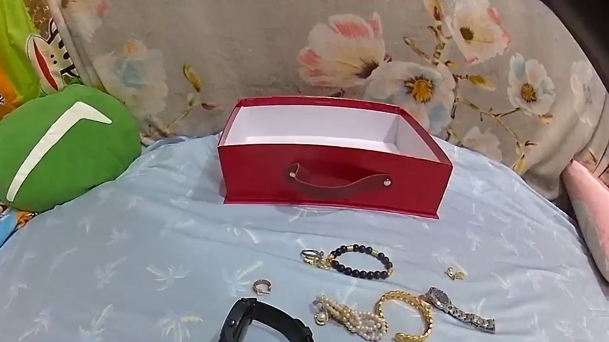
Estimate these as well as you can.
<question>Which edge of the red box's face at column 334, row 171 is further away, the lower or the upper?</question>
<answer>Lower.</answer>
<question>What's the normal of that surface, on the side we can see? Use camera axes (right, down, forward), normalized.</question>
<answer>x=0.01, y=0.49, z=-0.87</answer>
